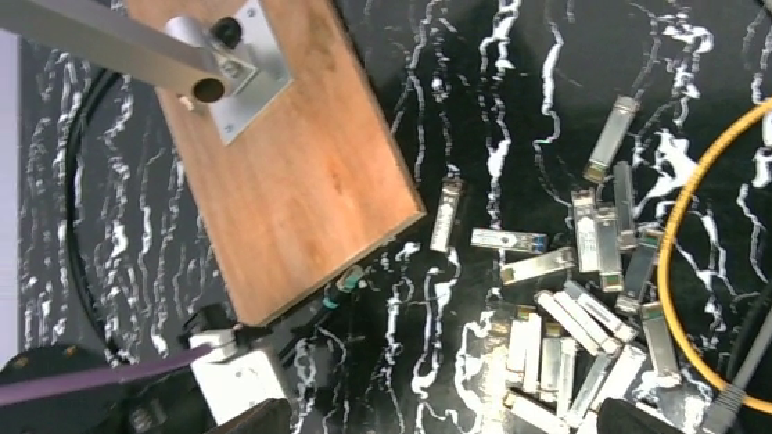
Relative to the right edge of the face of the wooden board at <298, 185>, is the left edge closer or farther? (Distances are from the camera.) farther
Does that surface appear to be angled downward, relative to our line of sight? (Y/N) N
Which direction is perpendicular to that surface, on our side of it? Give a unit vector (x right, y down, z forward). [-0.56, -0.14, -0.82]
